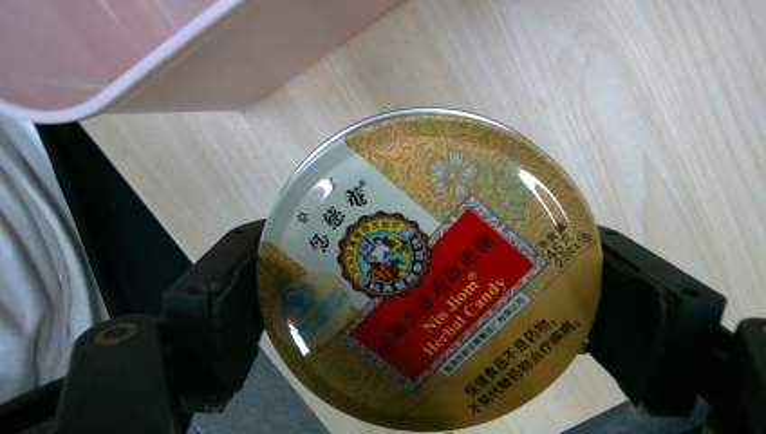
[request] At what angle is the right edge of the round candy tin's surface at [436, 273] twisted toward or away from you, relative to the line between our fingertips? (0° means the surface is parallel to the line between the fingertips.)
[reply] 1 deg toward
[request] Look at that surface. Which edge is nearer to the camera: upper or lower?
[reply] upper
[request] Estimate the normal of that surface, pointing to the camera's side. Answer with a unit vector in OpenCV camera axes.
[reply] [-0.01, 0.25, -0.97]
